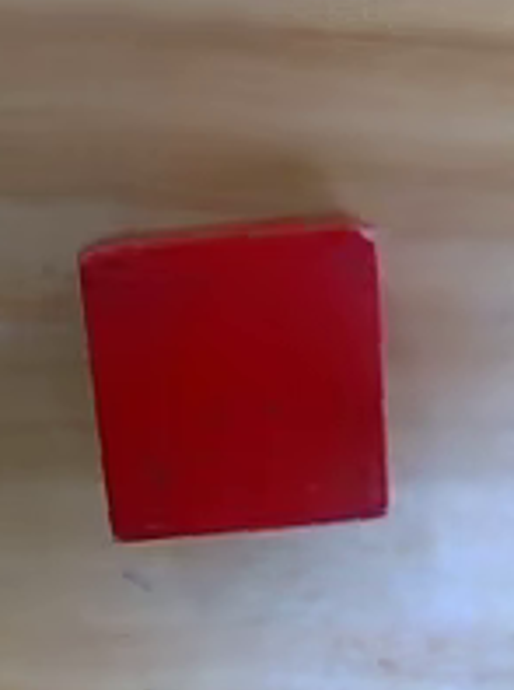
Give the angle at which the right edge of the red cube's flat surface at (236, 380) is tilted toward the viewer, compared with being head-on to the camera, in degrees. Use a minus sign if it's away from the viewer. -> -2
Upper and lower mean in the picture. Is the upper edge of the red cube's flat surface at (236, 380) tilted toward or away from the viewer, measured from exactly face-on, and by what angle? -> Toward by 8°.
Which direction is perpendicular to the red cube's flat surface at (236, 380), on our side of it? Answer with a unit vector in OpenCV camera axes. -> (0.04, 0.12, -0.99)
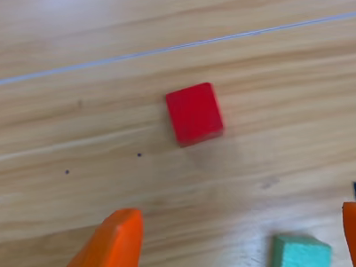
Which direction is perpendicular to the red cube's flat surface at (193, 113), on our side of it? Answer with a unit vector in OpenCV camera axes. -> (-0.07, -0.16, -0.98)
